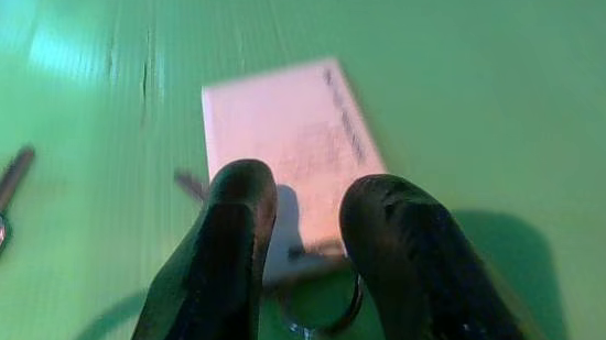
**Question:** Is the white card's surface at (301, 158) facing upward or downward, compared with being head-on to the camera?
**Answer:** upward

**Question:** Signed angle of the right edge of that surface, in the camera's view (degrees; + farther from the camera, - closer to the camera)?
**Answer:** -8

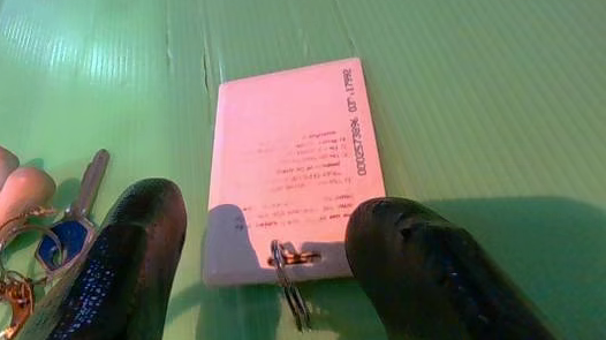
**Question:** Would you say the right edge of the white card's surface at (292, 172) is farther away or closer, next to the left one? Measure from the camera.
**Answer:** closer

